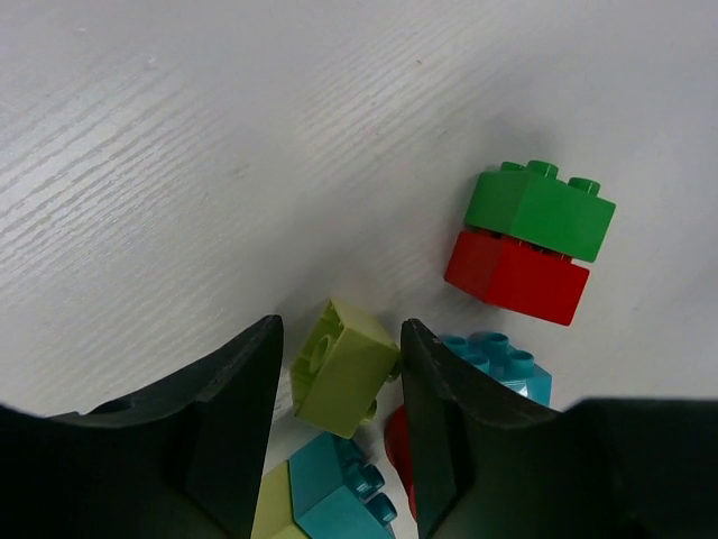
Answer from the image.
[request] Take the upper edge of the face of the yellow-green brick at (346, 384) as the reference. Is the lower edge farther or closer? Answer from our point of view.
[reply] farther
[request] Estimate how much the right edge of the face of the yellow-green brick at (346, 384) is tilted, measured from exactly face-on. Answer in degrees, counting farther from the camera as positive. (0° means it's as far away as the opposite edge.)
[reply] 8
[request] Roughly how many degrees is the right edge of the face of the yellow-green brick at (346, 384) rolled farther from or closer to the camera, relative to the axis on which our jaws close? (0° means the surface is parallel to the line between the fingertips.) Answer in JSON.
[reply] {"direction": "farther", "degrees": 8}
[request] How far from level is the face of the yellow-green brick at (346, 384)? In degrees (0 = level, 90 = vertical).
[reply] 3 deg
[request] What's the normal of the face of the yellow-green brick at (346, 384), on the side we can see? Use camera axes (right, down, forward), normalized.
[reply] (0.15, 0.23, -0.96)
